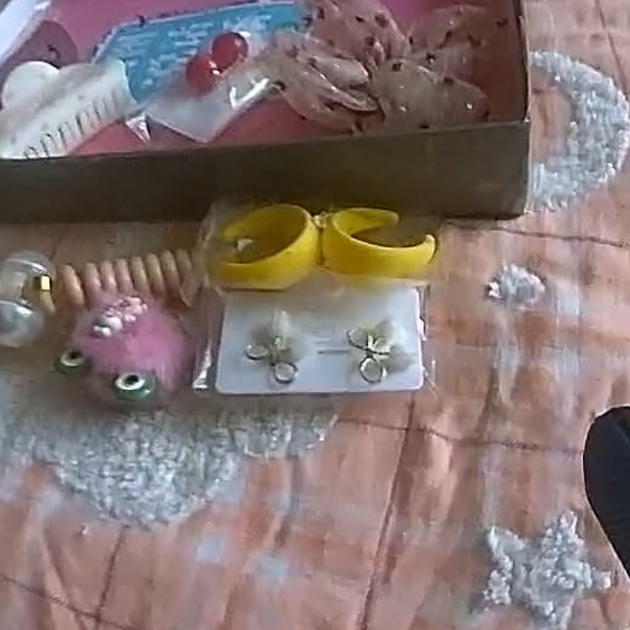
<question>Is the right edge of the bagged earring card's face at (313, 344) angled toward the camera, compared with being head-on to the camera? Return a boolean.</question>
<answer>true</answer>
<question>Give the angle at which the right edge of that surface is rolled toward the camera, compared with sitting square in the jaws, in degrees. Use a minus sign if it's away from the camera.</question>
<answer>11</answer>
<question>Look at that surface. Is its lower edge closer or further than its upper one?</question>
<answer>closer</answer>
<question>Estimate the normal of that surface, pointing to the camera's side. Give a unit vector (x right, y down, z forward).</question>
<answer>(-0.16, -0.49, -0.86)</answer>
